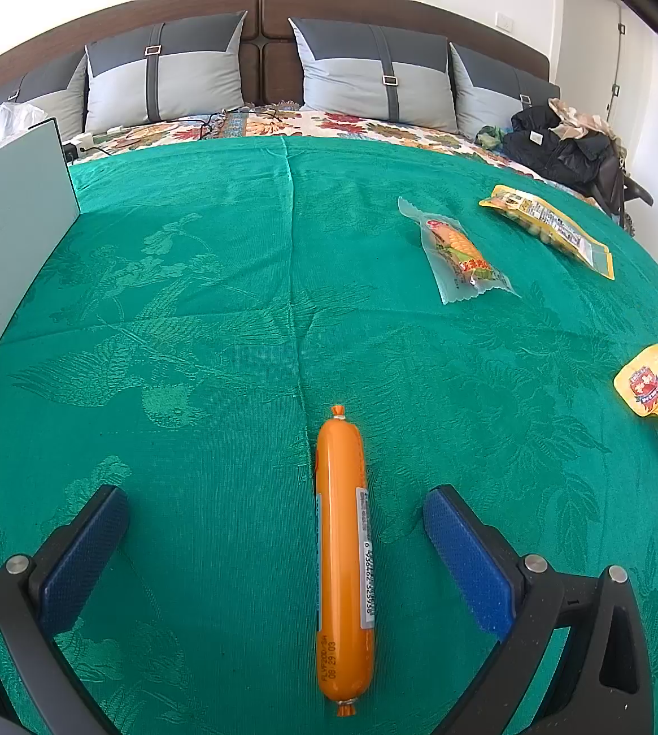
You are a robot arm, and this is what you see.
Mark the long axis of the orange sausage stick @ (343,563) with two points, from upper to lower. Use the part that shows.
(335,405) and (342,716)

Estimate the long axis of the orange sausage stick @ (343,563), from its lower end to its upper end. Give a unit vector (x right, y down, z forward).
x=-0.07, y=-0.81, z=0.58

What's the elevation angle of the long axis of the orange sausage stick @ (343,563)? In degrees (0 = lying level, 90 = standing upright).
3 degrees

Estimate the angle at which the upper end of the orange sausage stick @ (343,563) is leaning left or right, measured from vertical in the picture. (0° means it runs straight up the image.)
left by 1 degree

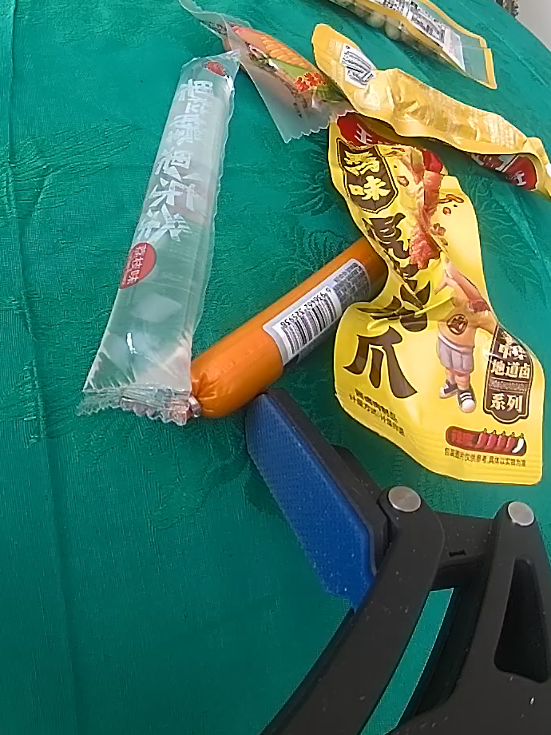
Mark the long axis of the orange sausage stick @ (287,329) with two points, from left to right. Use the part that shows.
(192,401) and (375,250)

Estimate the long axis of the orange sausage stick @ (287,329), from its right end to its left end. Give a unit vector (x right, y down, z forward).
x=-0.66, y=0.52, z=-0.54

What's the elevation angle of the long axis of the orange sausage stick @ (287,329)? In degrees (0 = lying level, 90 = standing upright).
1 degree

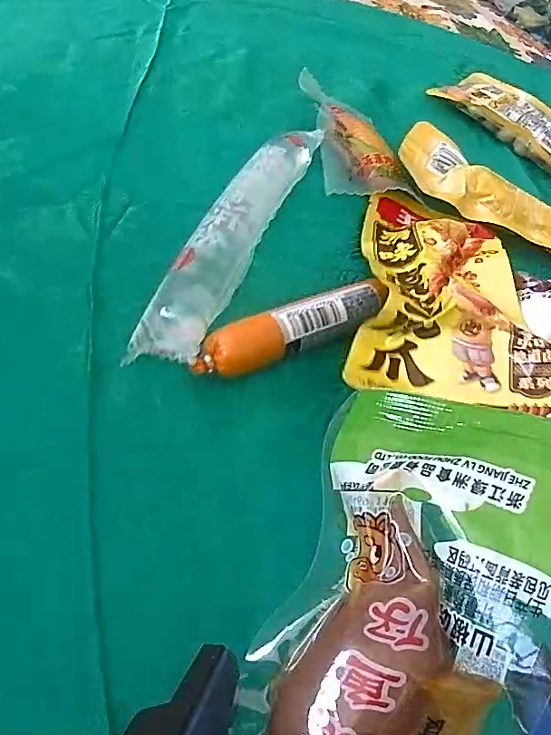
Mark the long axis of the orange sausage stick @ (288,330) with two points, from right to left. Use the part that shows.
(387,294) and (191,370)

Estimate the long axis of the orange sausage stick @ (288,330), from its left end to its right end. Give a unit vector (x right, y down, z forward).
x=0.82, y=-0.35, z=0.44

